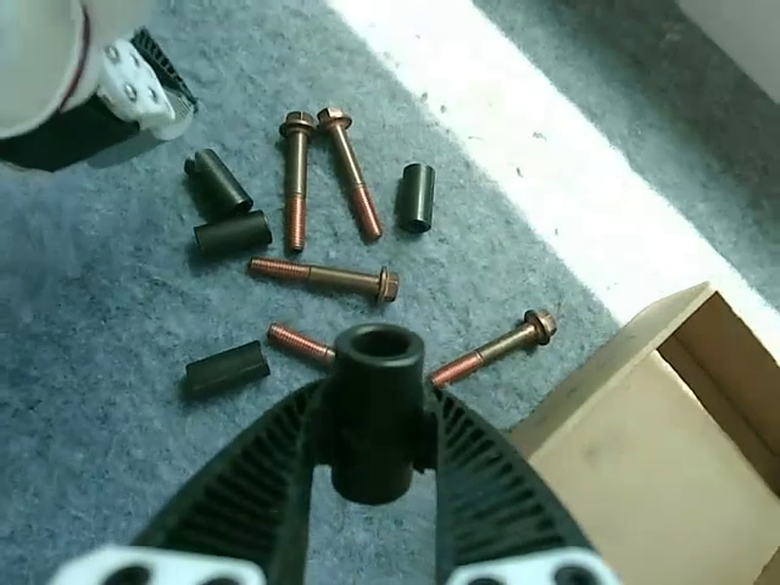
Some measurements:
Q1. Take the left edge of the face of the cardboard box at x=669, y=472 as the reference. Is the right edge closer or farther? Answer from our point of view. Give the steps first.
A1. Normal (right, down, forward): (0.21, -0.27, -0.94)
Result: Farther

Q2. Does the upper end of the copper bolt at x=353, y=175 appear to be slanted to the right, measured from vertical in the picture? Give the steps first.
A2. Ends: upper x=330, y=106; lower x=375, y=239
Result: No

